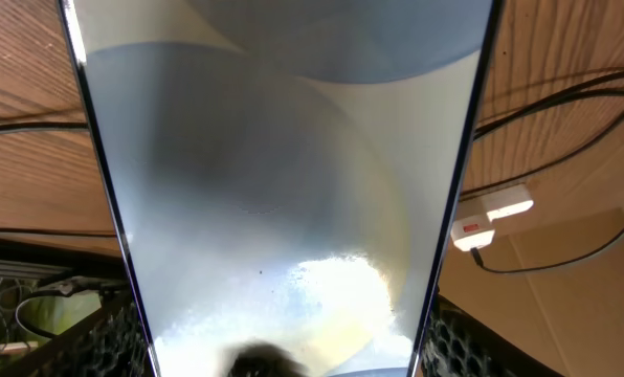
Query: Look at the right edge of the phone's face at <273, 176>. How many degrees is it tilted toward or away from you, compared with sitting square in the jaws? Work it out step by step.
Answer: Normal (right, down, forward): [0.03, 0.42, -0.91]
Line between the fingertips: [1.00, 0.01, 0.07]
Result: 1° toward
